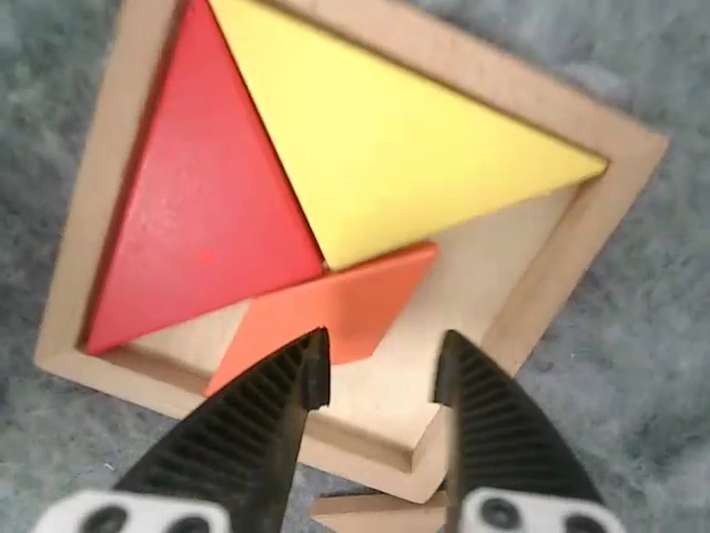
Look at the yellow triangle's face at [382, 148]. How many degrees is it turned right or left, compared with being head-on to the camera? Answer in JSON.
{"direction": "none", "degrees": 0}

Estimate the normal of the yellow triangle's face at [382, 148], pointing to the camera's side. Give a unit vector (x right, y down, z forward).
[-0.05, 0.34, -0.94]

